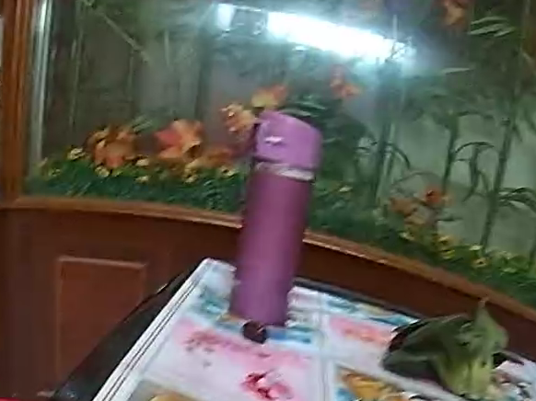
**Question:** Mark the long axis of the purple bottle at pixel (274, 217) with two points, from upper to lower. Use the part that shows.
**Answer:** (290, 113) and (256, 323)

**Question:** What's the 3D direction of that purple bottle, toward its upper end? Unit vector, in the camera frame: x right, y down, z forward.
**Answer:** x=0.17, y=-0.98, z=-0.11

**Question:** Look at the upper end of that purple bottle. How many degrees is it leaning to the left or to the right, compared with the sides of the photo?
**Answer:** 9 degrees to the right

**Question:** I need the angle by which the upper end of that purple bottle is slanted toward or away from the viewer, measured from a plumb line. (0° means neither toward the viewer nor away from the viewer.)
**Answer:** 2 degrees toward the viewer

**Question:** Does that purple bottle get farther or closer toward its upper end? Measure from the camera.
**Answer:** closer

